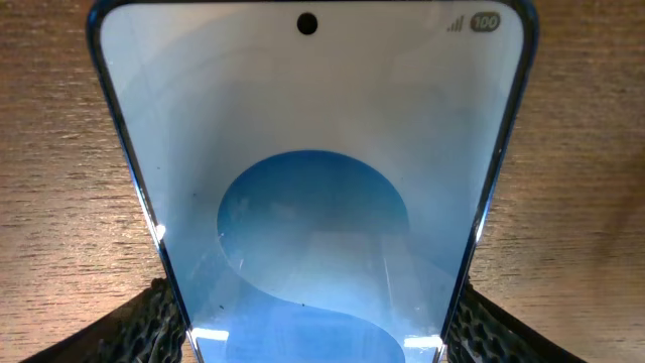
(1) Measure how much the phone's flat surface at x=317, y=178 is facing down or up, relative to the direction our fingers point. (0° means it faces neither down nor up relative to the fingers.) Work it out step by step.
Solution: Normal (right, down, forward): [-0.02, 0.47, -0.88]
Fingers: [0.01, -0.44, 0.90]
Result: 2° down
